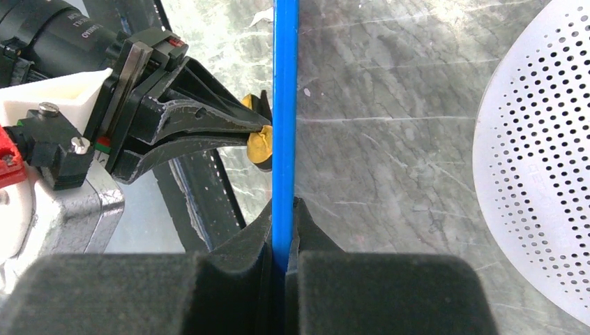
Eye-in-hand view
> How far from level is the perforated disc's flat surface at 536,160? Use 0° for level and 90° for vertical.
1 degree.
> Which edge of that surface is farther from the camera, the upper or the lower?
Lower.
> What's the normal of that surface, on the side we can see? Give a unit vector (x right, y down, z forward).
x=-0.51, y=0.21, z=-0.83
